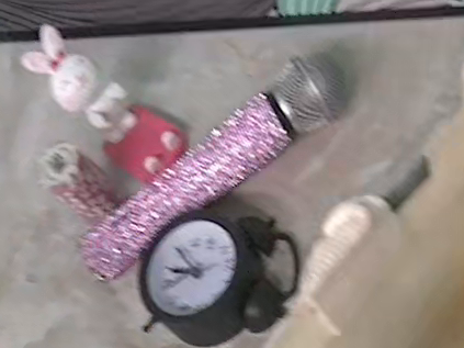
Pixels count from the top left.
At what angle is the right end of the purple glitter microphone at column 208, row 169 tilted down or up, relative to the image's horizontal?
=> 38° up
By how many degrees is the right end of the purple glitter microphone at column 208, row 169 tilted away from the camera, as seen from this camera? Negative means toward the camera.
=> -6
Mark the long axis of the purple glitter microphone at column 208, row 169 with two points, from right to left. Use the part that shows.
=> column 334, row 70 and column 86, row 264
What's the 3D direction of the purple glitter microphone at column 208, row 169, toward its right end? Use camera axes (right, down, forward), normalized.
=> (0.82, -0.57, -0.07)
